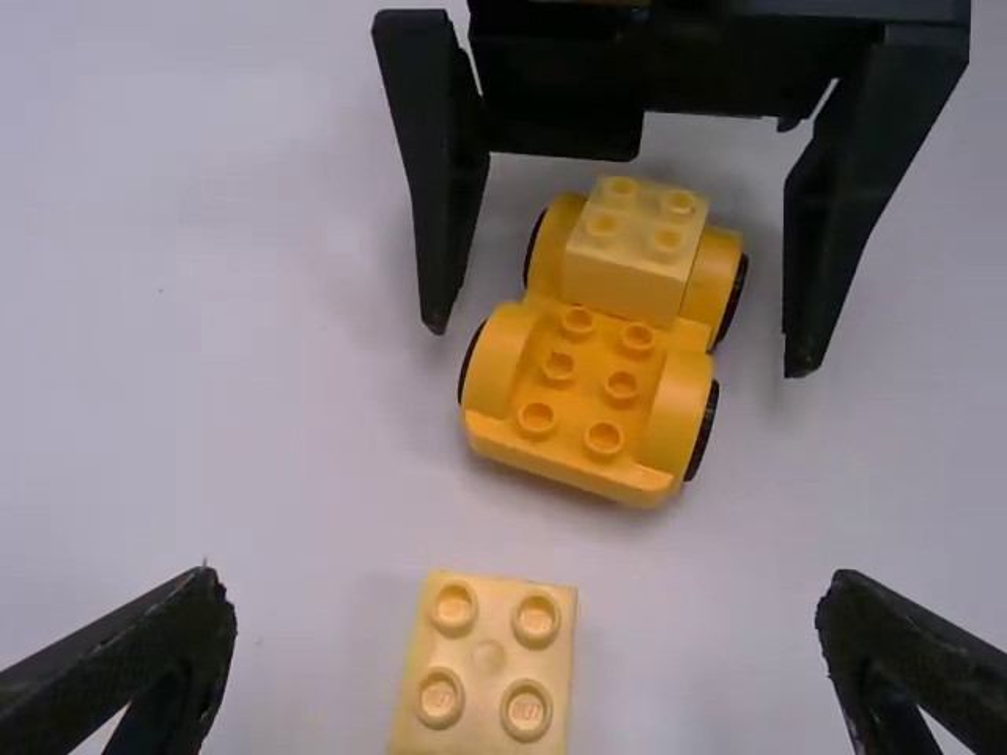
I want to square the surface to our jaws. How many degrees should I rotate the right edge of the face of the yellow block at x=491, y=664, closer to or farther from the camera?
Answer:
Turn it 2° closer to the camera
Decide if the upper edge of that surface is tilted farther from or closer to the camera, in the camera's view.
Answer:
Farther
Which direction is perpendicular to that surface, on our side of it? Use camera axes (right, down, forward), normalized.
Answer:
(0.02, -0.62, -0.79)
